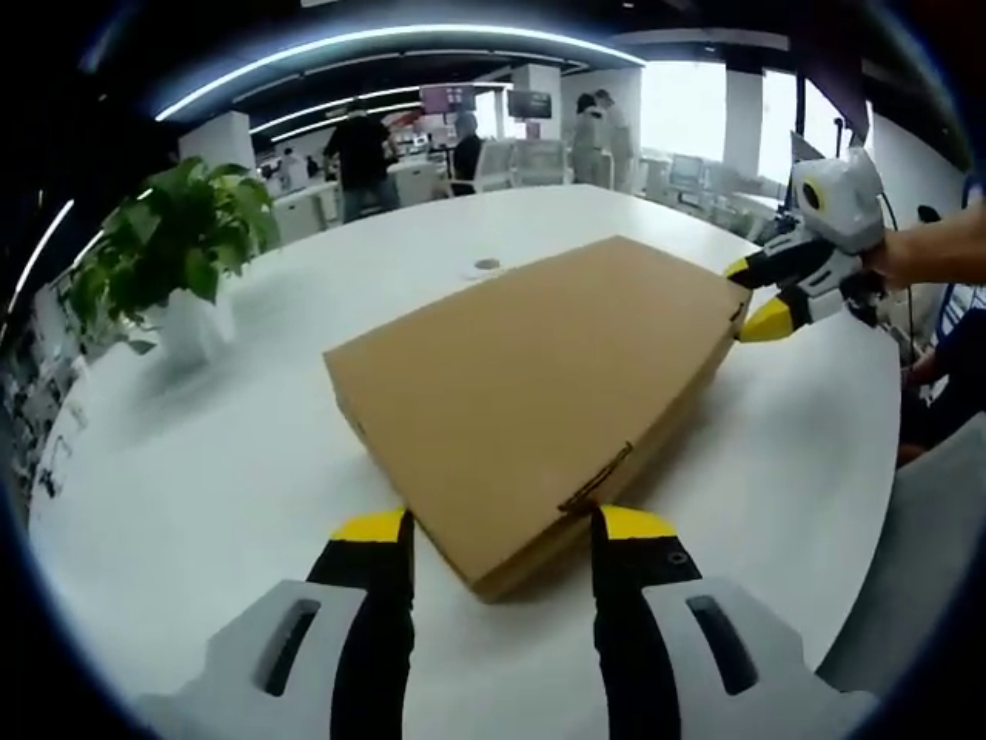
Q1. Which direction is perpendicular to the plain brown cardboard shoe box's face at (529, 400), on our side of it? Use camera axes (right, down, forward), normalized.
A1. x=-0.04, y=-0.74, z=-0.67

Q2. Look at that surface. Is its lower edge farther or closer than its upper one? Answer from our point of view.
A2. Closer

